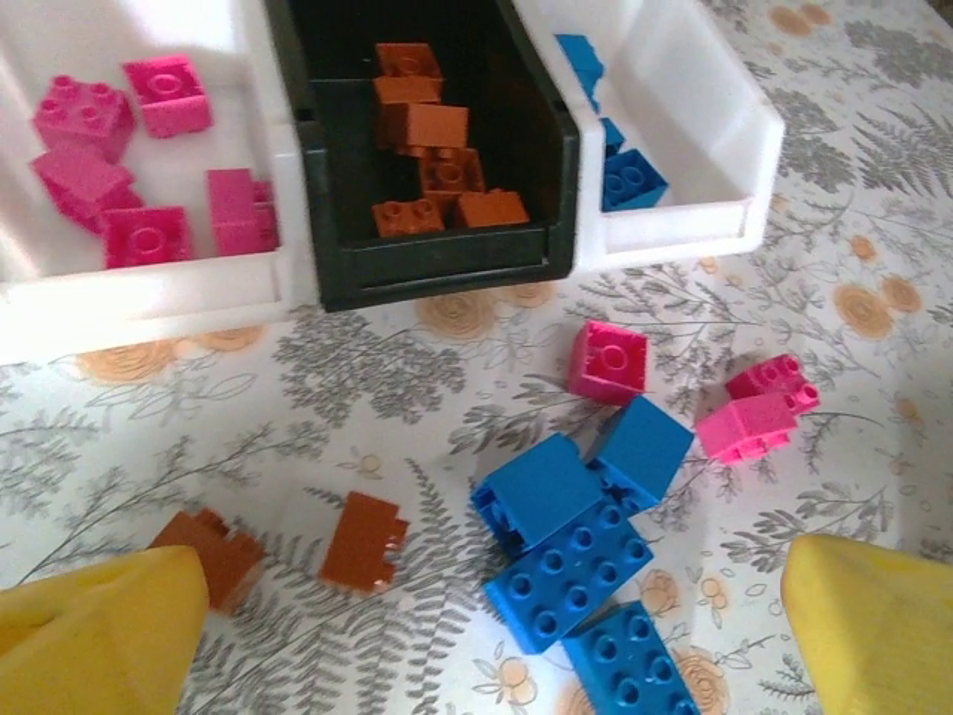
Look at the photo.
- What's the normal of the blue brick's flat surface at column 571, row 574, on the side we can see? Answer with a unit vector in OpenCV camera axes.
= (0.23, -0.43, -0.87)
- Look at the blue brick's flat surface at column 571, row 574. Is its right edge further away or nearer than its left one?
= further away
